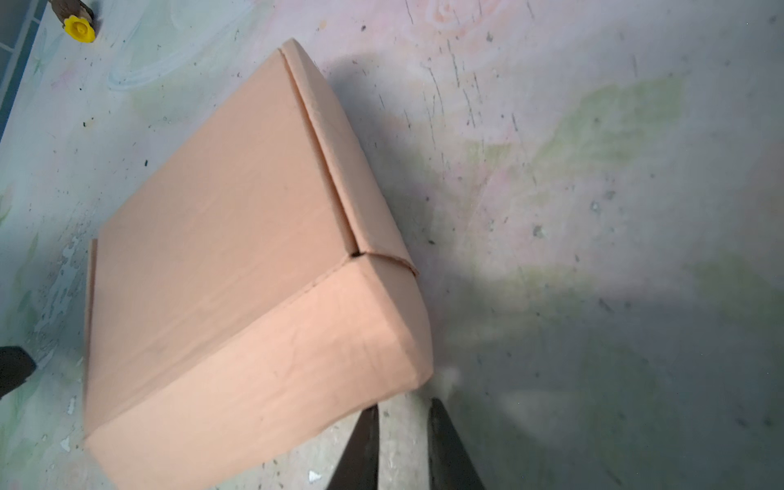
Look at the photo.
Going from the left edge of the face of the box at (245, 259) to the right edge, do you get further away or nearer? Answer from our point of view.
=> nearer
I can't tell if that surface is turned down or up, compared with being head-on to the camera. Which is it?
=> up
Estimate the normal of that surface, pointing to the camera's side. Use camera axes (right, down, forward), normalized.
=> [-0.44, -0.27, -0.86]
